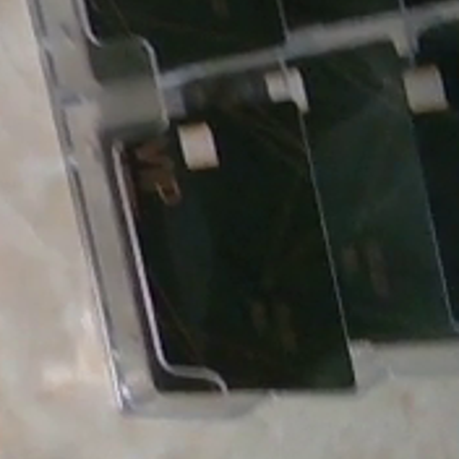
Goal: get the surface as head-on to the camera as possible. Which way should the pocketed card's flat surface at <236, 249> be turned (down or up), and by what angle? Turn it 11 degrees up
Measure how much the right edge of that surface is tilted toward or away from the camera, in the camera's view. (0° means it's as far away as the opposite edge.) 7 degrees toward the camera
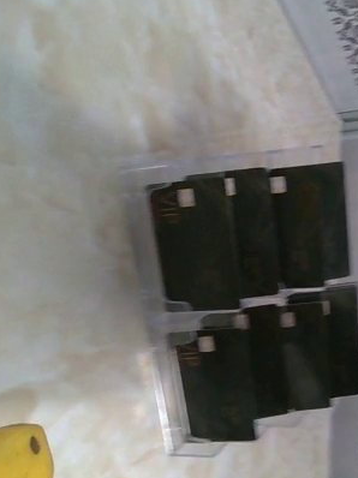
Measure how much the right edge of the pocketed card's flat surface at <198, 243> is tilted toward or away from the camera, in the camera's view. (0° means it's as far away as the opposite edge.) 13 degrees toward the camera
